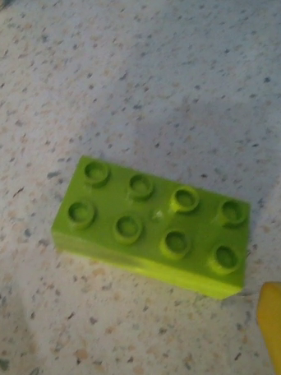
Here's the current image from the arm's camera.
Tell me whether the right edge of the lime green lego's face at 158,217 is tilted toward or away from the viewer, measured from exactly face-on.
away

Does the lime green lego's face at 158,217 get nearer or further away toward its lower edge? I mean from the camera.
nearer

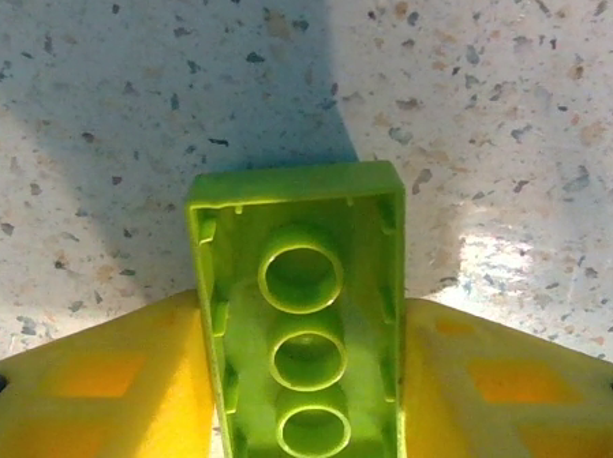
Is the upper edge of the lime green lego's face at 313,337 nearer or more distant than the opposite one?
nearer

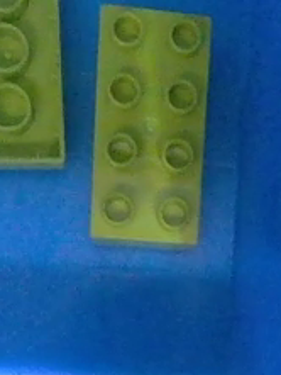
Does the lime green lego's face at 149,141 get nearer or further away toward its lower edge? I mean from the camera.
nearer

